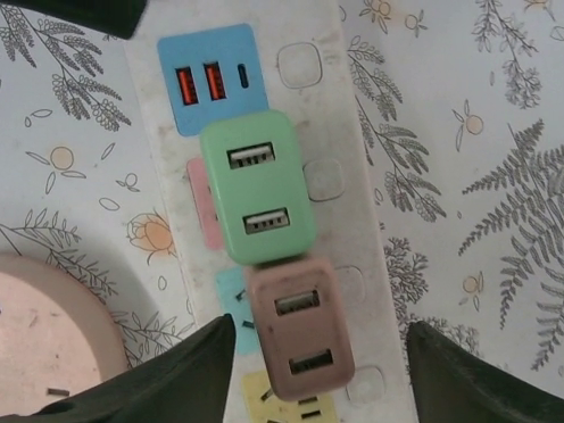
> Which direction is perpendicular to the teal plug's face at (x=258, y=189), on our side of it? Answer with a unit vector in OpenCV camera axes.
x=0.03, y=0.00, z=-1.00
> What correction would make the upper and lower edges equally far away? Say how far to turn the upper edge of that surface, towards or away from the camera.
turn it towards the camera by 3 degrees
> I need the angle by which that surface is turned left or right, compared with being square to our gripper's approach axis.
right by 10 degrees
